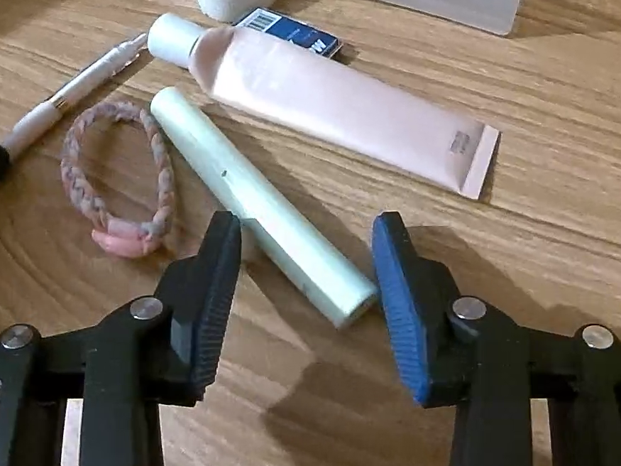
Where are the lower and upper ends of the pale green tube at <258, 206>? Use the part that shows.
<362, 314> and <158, 92>
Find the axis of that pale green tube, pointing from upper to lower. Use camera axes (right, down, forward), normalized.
[0.65, 0.66, -0.37]
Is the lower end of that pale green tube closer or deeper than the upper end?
Closer.
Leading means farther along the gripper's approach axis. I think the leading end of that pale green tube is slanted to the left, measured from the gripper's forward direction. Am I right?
Yes.
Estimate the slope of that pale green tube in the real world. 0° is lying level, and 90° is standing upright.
0 deg.
